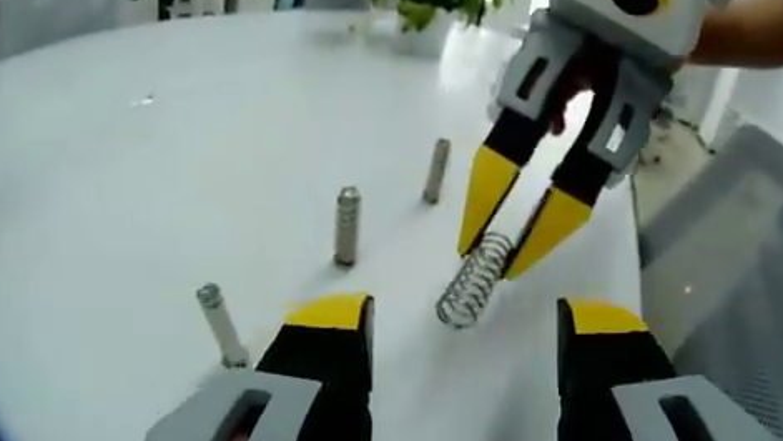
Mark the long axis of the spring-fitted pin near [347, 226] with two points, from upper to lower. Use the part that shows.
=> [350, 186] and [345, 265]
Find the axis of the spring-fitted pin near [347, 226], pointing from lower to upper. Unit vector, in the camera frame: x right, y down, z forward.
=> (0.13, -0.77, -0.63)
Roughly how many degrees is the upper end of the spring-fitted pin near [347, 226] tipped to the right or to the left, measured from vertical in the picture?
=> 4° right
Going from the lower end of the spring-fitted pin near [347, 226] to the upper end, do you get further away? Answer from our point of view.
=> no
